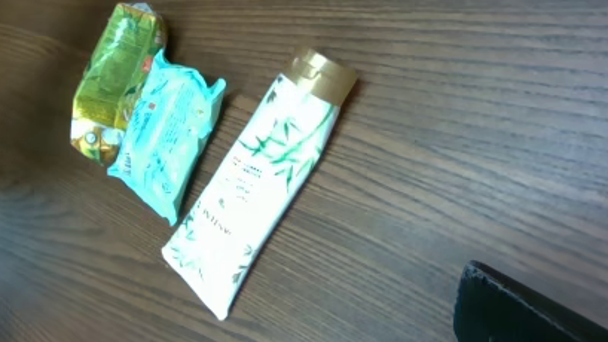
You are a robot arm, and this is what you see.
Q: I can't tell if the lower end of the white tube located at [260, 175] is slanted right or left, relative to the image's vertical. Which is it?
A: left
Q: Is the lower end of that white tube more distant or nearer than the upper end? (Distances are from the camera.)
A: more distant
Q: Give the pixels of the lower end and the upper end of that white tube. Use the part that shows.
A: [185, 296] and [331, 59]
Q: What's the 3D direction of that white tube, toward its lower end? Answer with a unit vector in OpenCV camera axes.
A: (-0.52, 0.81, 0.28)
